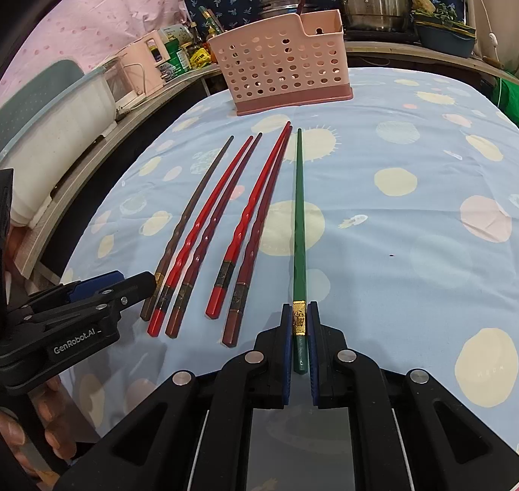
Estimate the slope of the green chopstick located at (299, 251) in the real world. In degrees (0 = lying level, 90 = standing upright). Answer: 2 degrees
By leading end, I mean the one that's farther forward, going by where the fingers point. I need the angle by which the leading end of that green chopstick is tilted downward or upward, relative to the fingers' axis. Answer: 40 degrees up
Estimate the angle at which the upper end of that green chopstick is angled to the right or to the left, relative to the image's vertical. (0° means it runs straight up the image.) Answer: 0 degrees
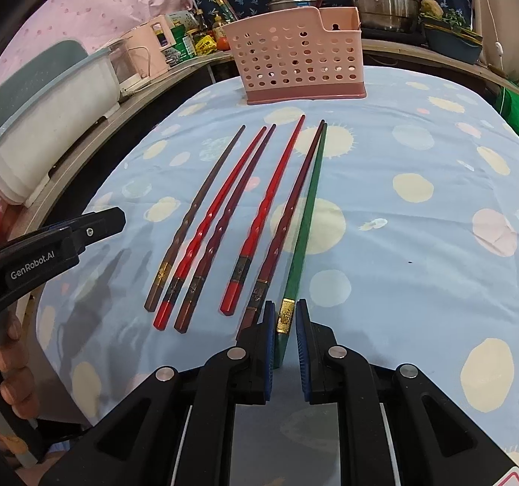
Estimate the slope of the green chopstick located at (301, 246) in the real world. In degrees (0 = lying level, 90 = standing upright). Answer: 1 degree
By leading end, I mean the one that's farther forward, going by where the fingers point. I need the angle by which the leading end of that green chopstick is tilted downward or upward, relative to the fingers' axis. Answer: 45 degrees up
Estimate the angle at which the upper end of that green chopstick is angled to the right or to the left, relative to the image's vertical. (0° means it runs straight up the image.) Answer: 12 degrees right
